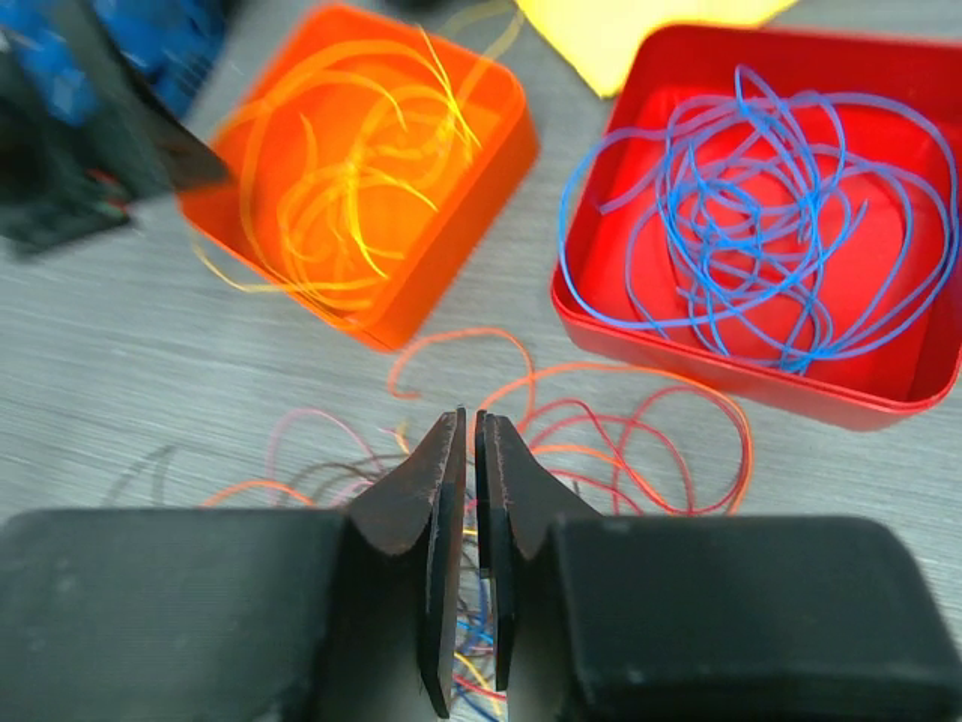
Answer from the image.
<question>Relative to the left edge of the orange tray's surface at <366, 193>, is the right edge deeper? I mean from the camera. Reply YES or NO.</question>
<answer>NO</answer>
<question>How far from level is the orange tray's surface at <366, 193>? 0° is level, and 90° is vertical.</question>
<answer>1°.</answer>
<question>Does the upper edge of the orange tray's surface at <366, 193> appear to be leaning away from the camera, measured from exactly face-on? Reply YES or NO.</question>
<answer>YES</answer>
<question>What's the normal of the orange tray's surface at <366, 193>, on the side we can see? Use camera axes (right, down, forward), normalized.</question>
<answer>(-0.27, -0.25, -0.93)</answer>
